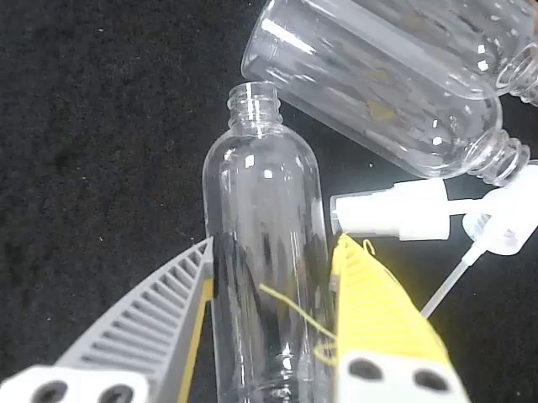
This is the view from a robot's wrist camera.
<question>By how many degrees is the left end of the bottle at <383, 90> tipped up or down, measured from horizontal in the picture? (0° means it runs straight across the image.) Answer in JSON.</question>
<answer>{"direction": "up", "degrees": 33}</answer>
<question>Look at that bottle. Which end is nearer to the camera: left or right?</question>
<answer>left</answer>
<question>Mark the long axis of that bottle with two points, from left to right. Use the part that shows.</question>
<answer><262, 11> and <515, 176></answer>
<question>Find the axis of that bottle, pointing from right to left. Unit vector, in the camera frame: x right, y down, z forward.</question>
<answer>(-0.85, -0.51, -0.12)</answer>
